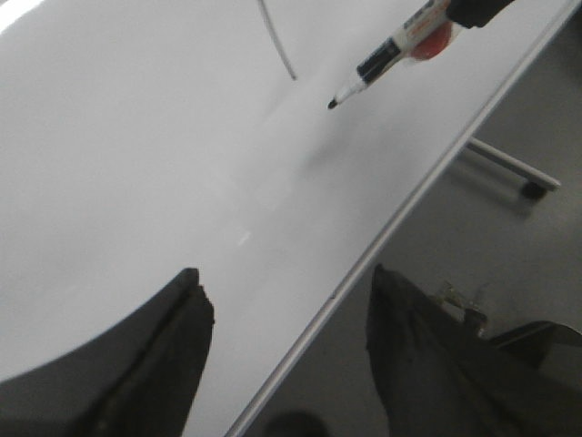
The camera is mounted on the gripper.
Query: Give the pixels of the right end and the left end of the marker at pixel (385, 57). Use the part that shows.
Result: (451, 1) and (327, 107)
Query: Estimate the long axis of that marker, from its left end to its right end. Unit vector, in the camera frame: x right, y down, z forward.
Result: [0.69, -0.50, -0.52]
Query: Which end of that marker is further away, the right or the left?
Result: left
